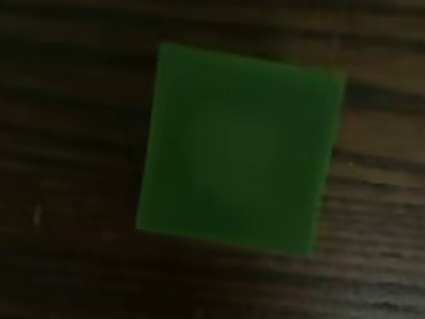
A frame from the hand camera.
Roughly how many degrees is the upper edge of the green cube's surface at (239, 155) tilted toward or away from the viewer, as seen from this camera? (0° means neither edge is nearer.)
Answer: Away from the viewer by 2°.
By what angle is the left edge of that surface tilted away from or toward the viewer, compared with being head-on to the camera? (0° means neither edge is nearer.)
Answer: Toward the viewer by 5°.
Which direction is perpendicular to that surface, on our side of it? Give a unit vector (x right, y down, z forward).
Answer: [0.04, -0.03, -1.00]
